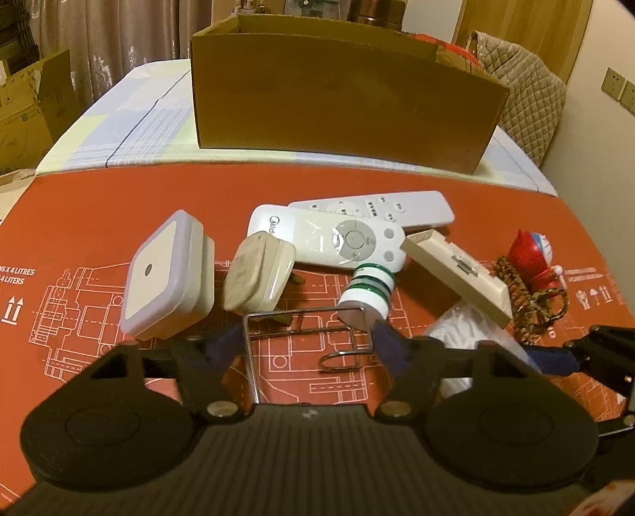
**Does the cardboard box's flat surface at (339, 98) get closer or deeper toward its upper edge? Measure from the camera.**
closer

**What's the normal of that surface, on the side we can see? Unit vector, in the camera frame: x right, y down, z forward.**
[0.04, 0.81, -0.59]

